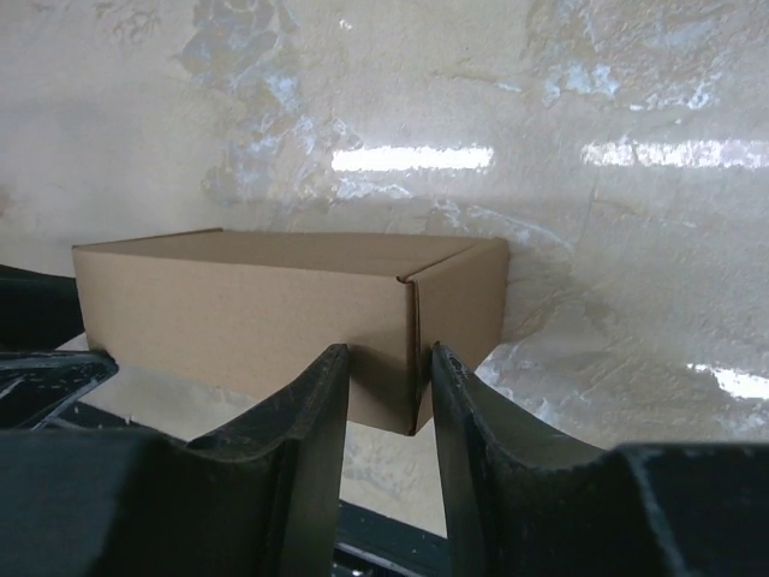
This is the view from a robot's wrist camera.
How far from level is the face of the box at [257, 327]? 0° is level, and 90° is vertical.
5 deg
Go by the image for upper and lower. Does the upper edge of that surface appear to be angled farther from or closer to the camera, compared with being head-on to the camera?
Closer to the camera
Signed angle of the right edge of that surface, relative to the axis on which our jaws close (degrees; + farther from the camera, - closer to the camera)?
-29
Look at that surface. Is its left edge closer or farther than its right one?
Farther
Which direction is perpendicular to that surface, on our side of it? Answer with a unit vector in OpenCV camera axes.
(-0.51, 0.19, -0.84)
